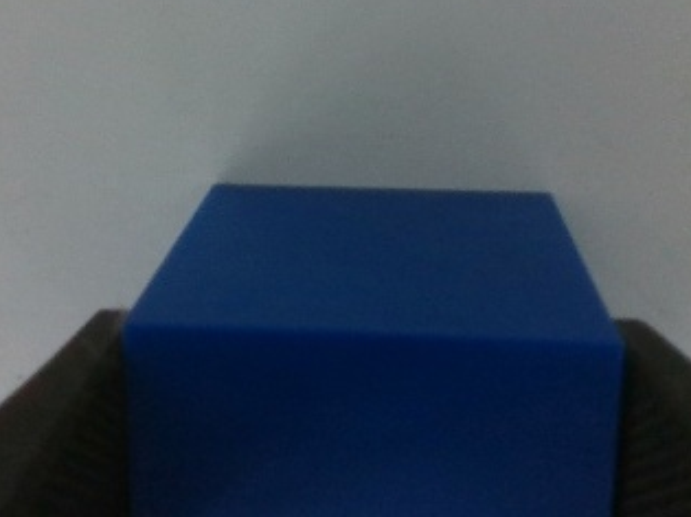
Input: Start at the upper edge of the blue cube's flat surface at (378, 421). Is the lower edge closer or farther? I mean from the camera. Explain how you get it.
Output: Normal (right, down, forward): (-0.01, 0.31, -0.95)
Result: Farther.
